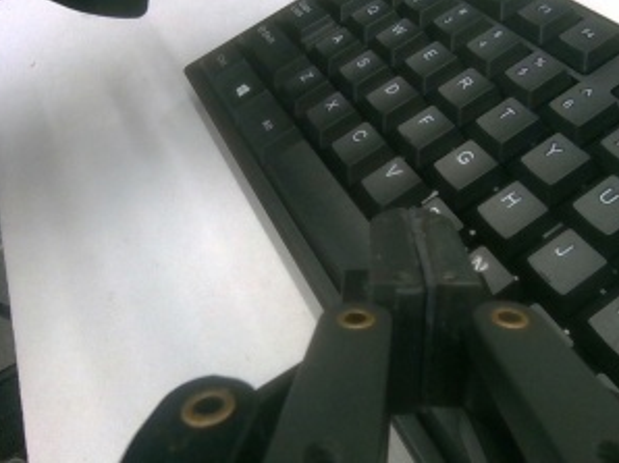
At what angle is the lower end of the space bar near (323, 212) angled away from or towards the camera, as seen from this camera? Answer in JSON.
{"direction": "towards", "degrees": 37}
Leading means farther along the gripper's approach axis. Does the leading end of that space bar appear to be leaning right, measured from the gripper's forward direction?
No.
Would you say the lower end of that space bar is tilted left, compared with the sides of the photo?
No.
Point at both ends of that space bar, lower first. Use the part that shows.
(362, 275) and (283, 148)
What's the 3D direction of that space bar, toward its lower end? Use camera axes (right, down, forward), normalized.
[0.42, 0.71, -0.57]
